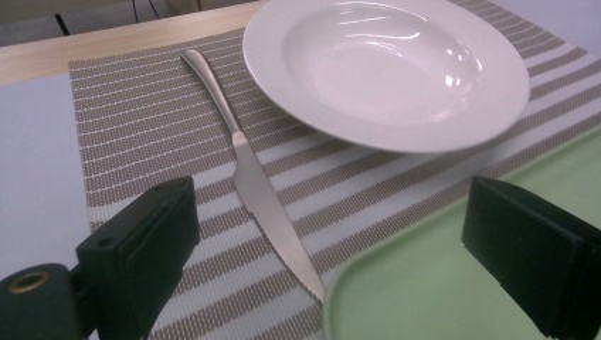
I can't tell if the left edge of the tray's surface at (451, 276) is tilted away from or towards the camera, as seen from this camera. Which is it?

Towards.

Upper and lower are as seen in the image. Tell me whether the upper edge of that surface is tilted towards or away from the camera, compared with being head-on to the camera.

Away.

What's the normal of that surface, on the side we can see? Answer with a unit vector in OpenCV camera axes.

(0.08, -0.56, -0.83)

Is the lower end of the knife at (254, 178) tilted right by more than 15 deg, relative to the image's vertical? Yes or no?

Yes.

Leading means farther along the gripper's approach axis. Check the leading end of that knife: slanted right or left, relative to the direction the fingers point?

Left.

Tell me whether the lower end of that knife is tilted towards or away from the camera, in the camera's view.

Towards.

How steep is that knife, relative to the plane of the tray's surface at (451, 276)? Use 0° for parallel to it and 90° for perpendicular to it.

0 deg.

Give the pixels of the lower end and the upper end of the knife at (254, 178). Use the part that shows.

(312, 304) and (194, 47)

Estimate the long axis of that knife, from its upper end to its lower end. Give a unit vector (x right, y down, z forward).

(0.43, 0.77, -0.48)

